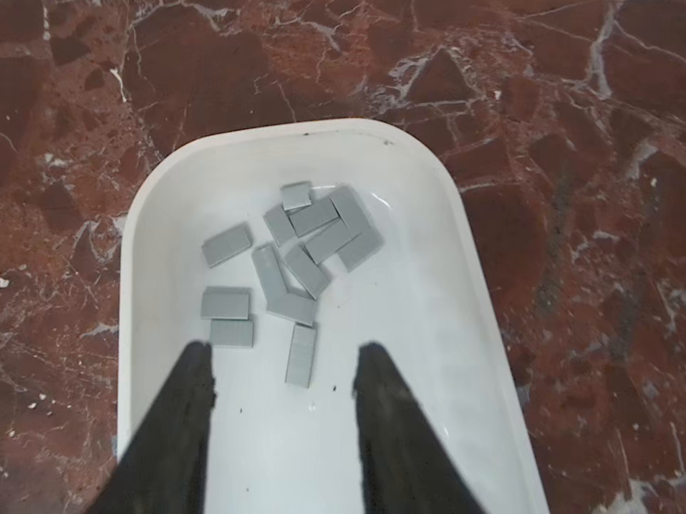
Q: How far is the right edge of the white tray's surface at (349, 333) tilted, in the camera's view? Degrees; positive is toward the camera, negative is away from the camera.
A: -6
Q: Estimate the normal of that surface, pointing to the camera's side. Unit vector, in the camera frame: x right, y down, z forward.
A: (0.09, -0.12, -0.99)
